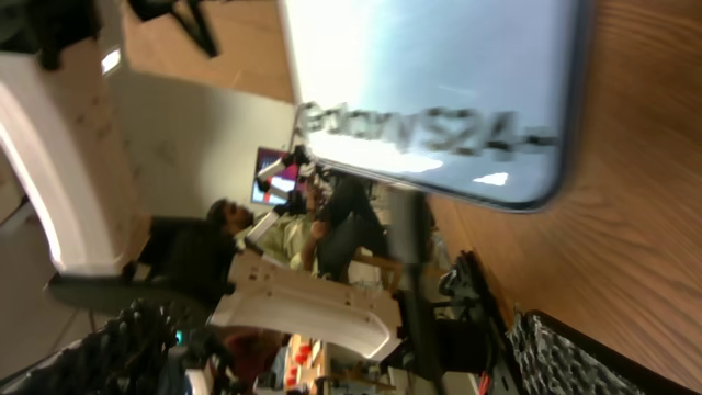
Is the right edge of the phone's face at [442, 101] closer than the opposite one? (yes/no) yes
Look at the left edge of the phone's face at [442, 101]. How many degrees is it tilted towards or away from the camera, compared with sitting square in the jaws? away from the camera by 48 degrees
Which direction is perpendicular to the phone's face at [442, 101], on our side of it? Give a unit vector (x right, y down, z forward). (-0.74, 0.29, -0.61)
